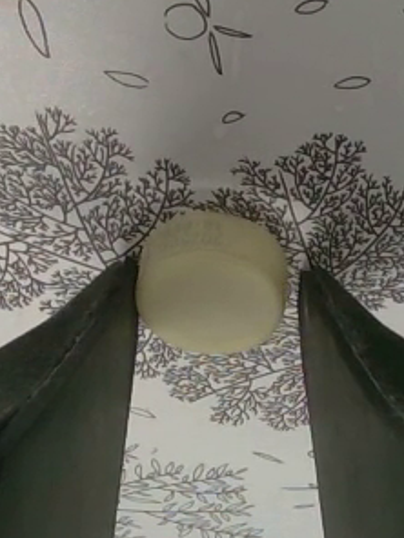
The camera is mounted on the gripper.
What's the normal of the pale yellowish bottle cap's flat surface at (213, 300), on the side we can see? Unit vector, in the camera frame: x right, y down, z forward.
x=-0.09, y=0.61, z=-0.79
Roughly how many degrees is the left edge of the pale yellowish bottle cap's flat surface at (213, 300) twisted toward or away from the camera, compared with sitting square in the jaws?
3 deg away from the camera
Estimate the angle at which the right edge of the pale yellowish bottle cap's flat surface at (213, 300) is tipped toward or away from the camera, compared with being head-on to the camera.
6 deg toward the camera
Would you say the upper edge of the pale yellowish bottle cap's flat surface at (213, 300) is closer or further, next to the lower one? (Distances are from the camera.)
closer
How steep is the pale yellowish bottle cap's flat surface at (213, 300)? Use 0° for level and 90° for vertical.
7 deg
